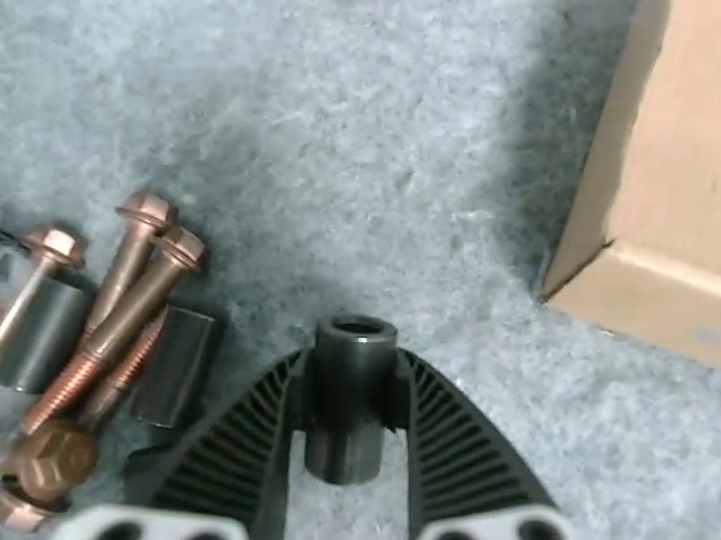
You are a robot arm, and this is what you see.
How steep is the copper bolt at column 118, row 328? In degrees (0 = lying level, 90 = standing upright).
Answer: 2°.
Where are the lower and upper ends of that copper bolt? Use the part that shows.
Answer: column 28, row 435 and column 196, row 237
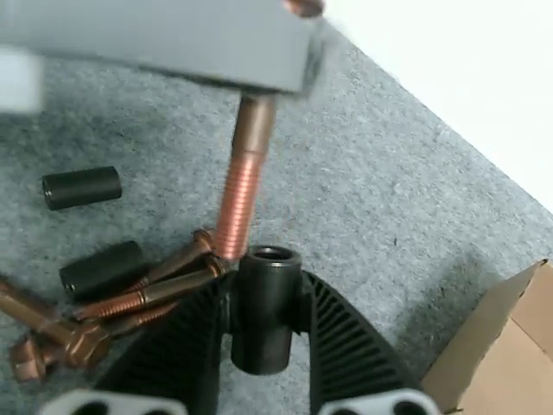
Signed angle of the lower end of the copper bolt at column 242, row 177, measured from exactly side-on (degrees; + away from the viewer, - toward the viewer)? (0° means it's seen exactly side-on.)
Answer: 8
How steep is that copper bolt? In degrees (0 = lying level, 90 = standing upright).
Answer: 51°.
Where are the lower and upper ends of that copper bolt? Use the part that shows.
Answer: column 225, row 259 and column 259, row 93
